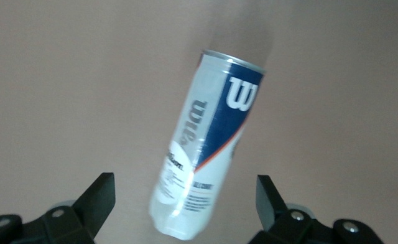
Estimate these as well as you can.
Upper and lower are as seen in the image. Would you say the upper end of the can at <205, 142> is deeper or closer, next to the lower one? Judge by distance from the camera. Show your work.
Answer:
Ends: upper <236, 58>; lower <171, 236>
Axis, lower to upper (right, down, forward): x=0.33, y=-0.92, z=-0.19
Result: Closer
